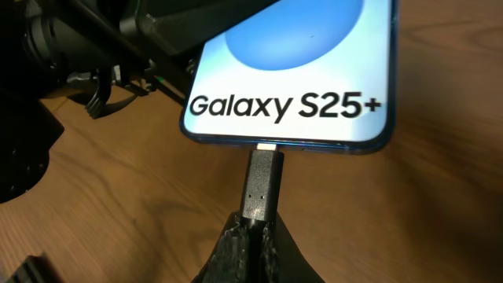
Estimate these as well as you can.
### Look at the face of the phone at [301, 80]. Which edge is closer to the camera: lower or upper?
Lower.

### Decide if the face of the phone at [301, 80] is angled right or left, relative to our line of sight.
Left.

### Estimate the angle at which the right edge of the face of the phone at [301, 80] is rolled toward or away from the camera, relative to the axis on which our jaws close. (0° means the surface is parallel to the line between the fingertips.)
21° toward.

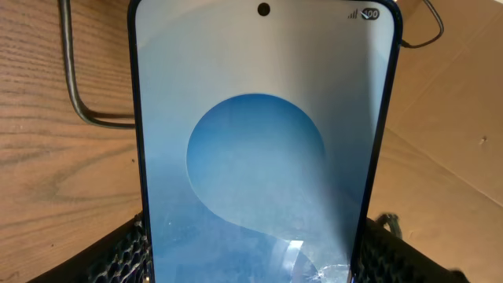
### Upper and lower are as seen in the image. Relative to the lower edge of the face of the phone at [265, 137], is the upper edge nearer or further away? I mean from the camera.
Nearer.

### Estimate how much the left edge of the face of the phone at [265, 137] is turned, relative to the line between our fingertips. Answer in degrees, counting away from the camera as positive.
1

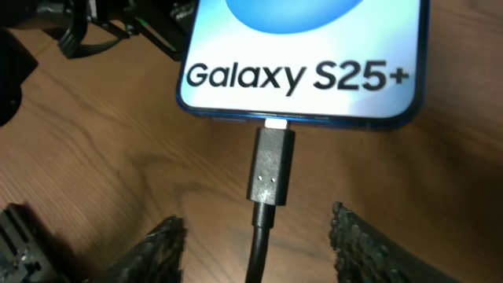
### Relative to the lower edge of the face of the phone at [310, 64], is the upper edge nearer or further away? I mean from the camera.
Further away.

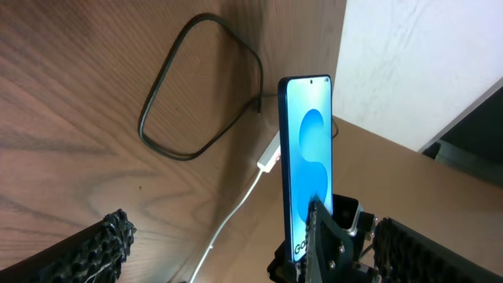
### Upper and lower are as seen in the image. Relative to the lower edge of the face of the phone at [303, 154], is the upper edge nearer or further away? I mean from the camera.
Nearer.

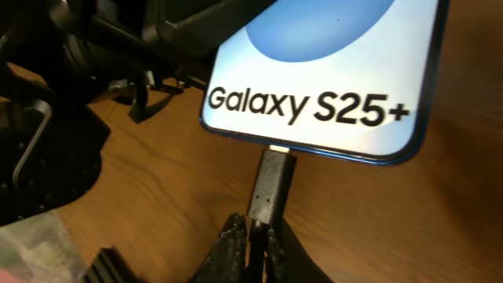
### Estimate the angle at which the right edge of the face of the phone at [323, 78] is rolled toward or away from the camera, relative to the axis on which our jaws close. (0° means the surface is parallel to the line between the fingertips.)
30° toward.

